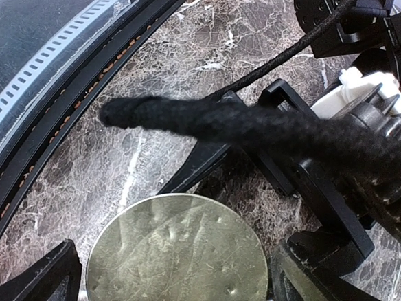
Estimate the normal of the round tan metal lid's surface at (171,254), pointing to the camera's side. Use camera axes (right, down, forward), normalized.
x=0.10, y=-0.38, z=-0.92
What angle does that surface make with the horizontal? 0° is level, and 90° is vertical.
3 degrees.
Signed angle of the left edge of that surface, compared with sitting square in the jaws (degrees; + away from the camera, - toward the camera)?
0
